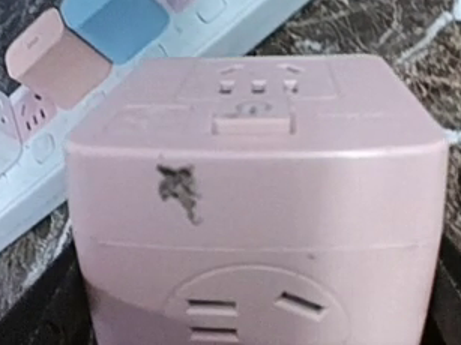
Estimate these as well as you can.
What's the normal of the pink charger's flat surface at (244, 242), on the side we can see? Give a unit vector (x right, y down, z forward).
[-0.10, 0.38, -0.92]
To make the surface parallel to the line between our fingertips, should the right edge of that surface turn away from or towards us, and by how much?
Turn it away from us by 3°.
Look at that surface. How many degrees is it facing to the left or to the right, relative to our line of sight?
Left by 5°.
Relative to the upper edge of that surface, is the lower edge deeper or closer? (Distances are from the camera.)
Deeper.
